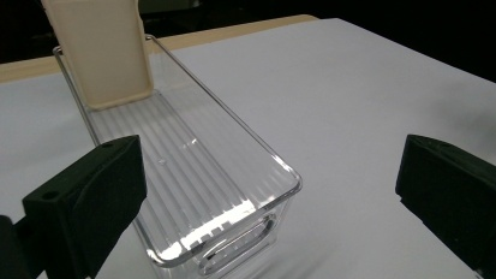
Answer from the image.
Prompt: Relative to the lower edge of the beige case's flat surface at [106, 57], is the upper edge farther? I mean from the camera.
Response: No.

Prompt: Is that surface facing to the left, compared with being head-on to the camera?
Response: No.

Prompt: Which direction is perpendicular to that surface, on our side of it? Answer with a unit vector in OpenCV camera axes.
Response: (0.59, 0.53, -0.61)

